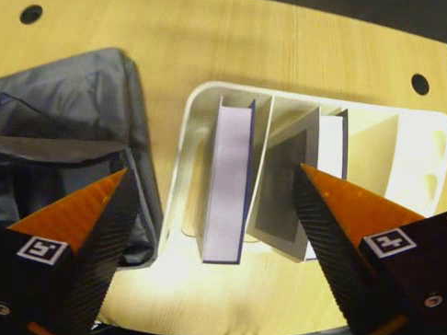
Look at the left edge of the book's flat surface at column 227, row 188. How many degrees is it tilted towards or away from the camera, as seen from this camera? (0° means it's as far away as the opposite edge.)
9 degrees towards
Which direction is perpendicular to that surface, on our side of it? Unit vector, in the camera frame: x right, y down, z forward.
[0.14, -0.07, -0.99]
